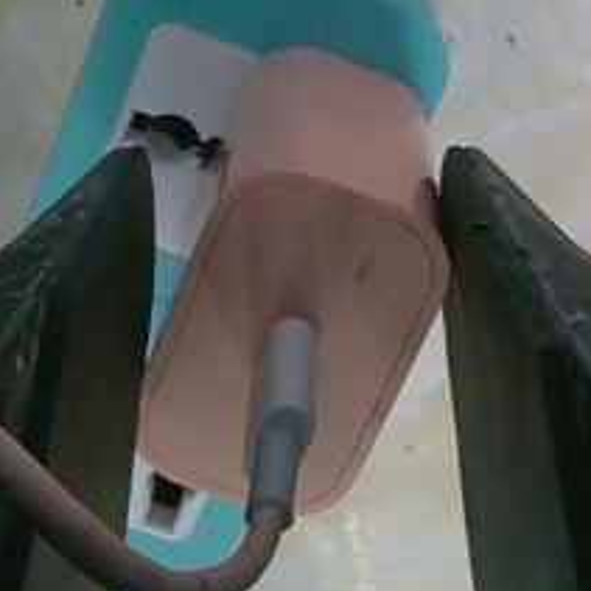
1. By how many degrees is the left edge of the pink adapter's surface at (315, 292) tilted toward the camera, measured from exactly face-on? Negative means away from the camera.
-3
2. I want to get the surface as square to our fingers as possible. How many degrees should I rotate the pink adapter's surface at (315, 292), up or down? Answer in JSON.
{"turn": "down", "degrees": 38}
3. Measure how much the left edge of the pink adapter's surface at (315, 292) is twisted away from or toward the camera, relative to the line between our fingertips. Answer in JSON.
{"direction": "away", "degrees": 3}
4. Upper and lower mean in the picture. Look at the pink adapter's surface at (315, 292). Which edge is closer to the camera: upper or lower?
upper
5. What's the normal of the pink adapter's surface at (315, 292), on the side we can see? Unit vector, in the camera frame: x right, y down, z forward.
x=-0.07, y=0.42, z=-0.90
